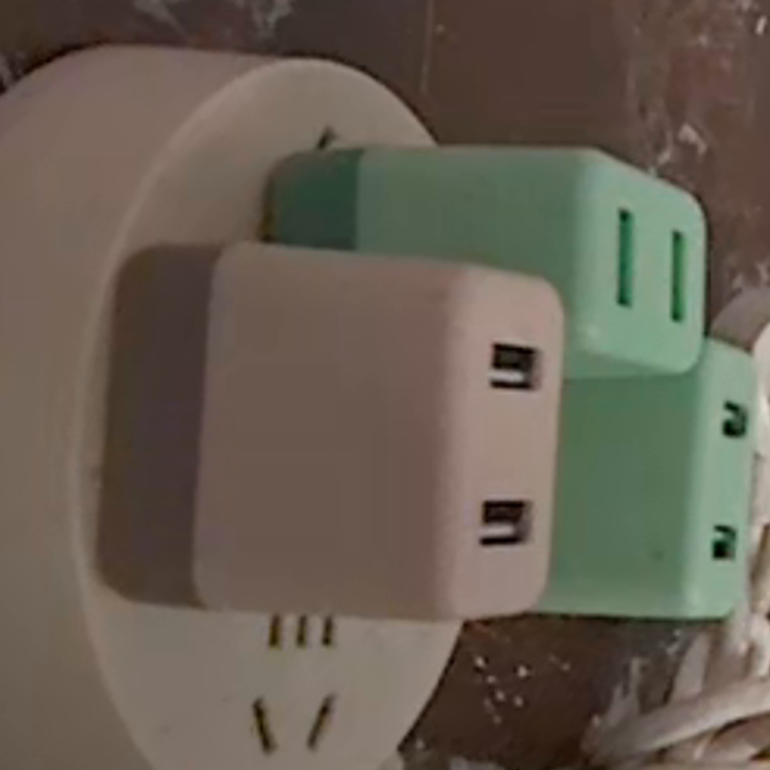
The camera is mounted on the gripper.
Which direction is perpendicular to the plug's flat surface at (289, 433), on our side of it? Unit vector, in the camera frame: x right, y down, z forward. x=-0.52, y=-0.03, z=-0.86
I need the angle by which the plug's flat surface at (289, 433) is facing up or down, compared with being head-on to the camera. 1° up.
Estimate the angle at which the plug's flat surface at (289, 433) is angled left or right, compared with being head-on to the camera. 33° left.
